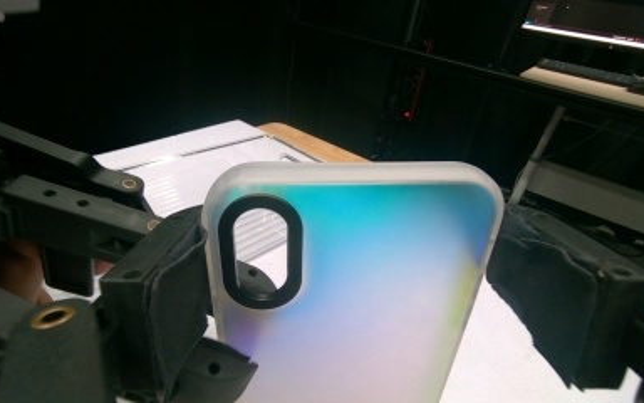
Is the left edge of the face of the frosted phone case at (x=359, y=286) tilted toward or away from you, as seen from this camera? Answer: toward me
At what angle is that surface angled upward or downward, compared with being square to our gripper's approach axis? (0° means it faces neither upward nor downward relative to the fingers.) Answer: 4 degrees downward
